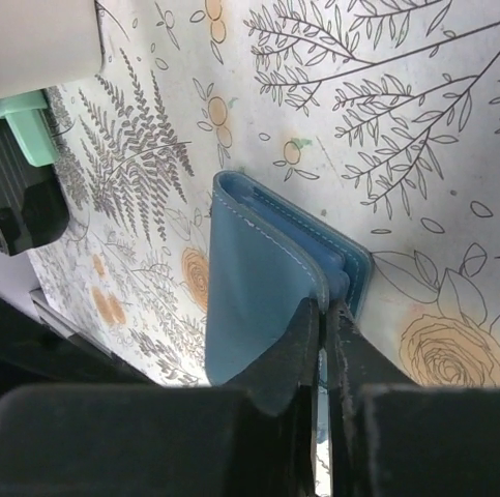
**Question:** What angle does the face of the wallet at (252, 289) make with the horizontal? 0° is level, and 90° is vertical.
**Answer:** 4°

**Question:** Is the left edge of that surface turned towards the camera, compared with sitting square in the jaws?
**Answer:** nope

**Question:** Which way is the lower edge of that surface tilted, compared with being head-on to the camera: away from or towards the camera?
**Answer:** away

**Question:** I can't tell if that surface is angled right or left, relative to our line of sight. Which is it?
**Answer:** left

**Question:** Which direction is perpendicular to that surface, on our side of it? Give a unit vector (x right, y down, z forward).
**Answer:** (-0.79, 0.28, -0.54)

